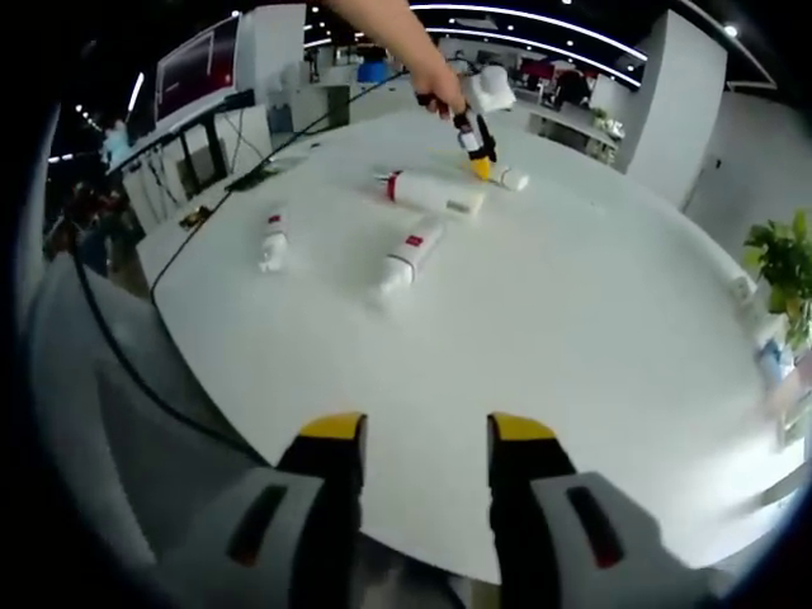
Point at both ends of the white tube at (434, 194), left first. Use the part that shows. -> (386, 183) and (482, 207)
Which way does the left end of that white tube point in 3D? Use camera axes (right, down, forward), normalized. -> [-0.91, -0.34, 0.26]
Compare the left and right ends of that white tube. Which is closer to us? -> Right.
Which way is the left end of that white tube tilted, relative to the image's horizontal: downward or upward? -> Up.
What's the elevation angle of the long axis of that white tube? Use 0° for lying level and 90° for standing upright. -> 1 degree.
